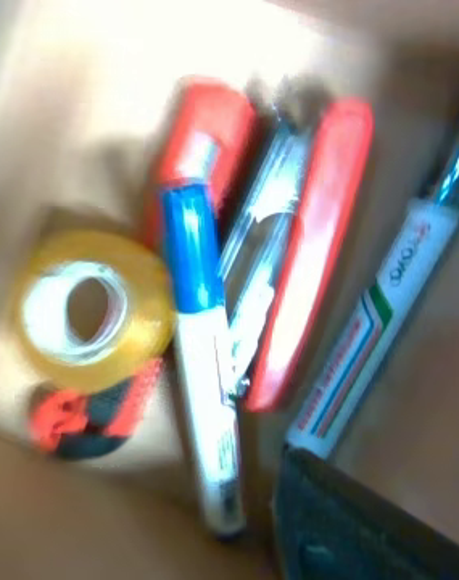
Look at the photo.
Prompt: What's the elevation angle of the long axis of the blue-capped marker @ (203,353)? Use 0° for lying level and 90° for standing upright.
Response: 6 degrees.

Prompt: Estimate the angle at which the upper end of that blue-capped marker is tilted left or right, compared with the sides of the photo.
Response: 6 degrees left.

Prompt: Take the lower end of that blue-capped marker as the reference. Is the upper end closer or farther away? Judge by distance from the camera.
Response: Closer.

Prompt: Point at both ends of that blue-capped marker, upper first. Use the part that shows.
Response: (184,184) and (223,537)

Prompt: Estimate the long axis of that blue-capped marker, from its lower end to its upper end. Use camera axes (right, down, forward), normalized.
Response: [-0.08, -0.93, -0.36]

